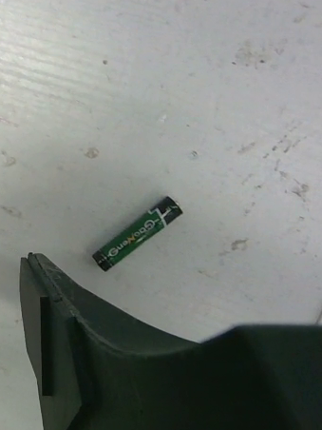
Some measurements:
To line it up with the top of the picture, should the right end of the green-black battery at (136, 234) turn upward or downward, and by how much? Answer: Turn it 37° down.
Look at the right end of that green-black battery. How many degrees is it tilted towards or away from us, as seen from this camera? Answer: 1° away.
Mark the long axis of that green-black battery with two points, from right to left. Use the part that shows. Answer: (176, 203) and (98, 263)
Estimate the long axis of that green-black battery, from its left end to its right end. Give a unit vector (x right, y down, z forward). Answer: (0.77, -0.63, 0.09)
